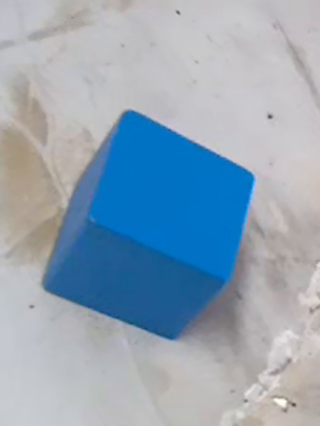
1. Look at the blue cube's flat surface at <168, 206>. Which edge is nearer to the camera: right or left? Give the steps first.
Normal (right, down, forward): [0.33, -0.47, -0.82]
Result: left
